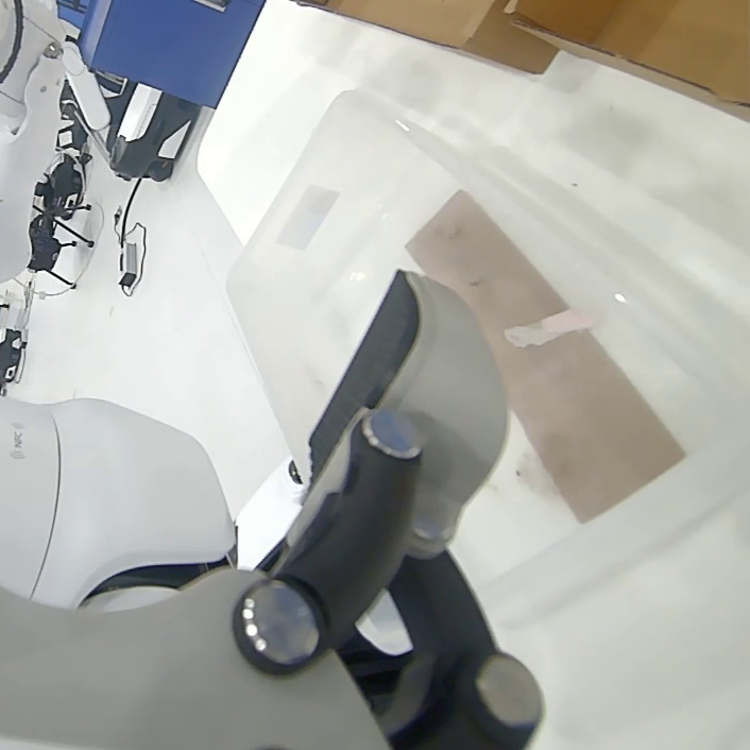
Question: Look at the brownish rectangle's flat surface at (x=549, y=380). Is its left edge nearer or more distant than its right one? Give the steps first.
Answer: Normal (right, down, forward): x=-0.68, y=-0.15, z=-0.72
Result: more distant

